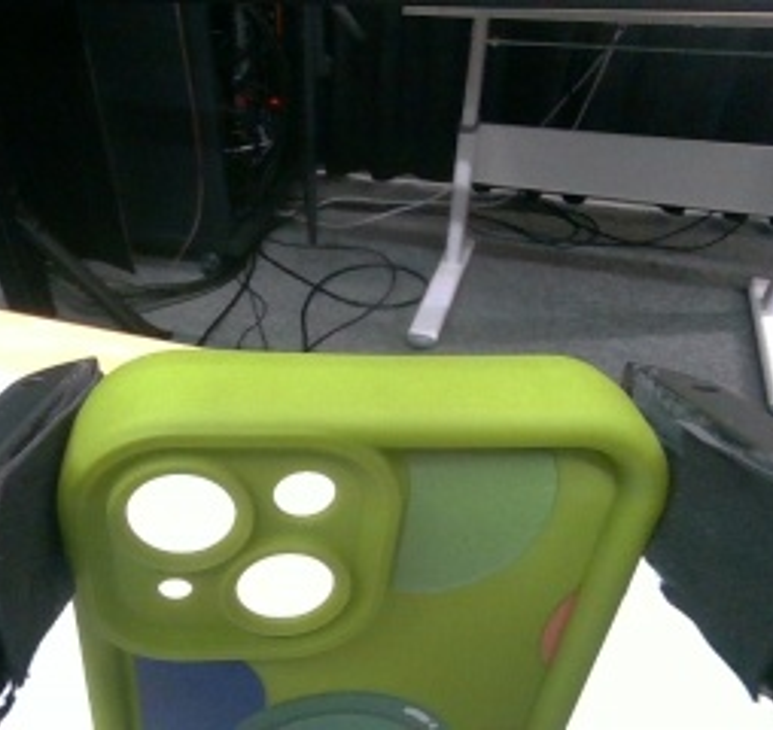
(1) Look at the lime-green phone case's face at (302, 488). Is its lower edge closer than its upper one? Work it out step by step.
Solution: Normal (right, down, forward): [0.20, 0.43, -0.88]
Result: No.
